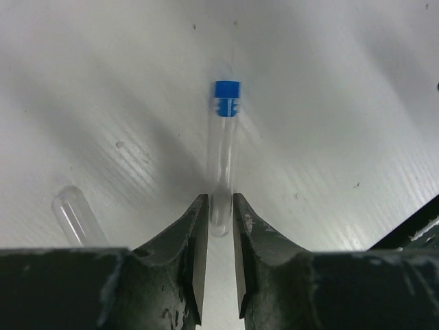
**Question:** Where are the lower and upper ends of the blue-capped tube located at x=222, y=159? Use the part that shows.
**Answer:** x=218, y=236 and x=225, y=80

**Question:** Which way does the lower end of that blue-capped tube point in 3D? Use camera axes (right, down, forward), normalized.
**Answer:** x=-0.04, y=0.97, z=0.23

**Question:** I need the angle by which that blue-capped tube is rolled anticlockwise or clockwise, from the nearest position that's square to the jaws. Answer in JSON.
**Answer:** {"direction": "clockwise", "degrees": 4}

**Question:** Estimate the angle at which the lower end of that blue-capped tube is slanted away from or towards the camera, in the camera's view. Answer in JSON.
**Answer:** {"direction": "away", "degrees": 13}

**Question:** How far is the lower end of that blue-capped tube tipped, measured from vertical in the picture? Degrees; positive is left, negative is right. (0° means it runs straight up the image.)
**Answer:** 3

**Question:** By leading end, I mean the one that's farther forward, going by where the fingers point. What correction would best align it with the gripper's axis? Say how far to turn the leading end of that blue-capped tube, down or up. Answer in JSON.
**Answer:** {"turn": "down", "degrees": 53}

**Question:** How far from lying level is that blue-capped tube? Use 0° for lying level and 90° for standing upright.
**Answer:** 1°

